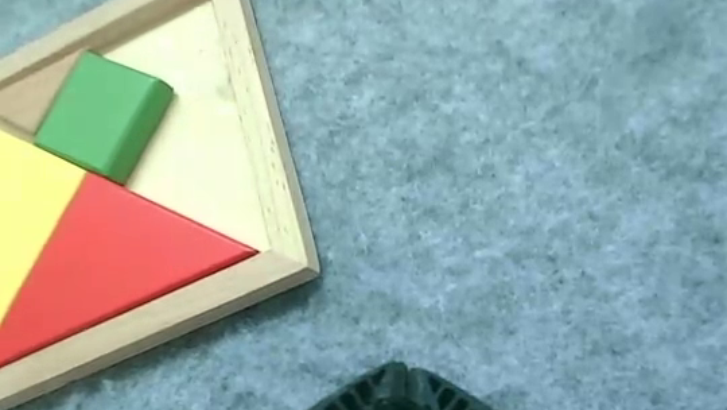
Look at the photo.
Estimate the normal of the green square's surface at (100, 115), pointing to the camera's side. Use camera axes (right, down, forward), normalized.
[-0.36, -0.34, -0.87]
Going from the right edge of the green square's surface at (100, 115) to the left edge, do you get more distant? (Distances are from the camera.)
yes
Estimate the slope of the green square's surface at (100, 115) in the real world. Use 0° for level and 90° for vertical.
1 deg
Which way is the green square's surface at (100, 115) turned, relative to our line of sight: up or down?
up
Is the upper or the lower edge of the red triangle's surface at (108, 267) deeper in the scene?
the upper edge
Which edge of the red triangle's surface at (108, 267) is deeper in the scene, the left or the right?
the left edge
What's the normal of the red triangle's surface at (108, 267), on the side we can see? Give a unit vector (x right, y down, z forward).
[-0.38, -0.35, -0.86]
